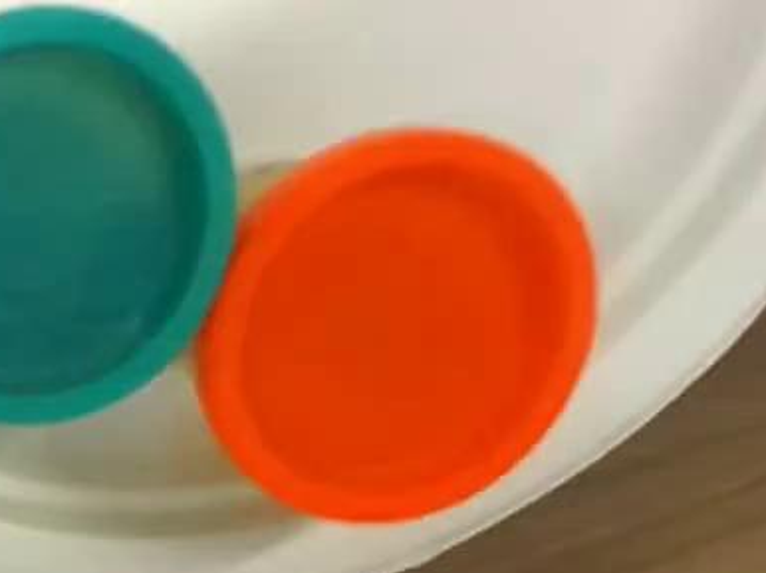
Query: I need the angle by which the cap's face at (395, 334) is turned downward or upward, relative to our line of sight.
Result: Downward by 10 degrees.
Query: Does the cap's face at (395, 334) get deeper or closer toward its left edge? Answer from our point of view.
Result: Closer.
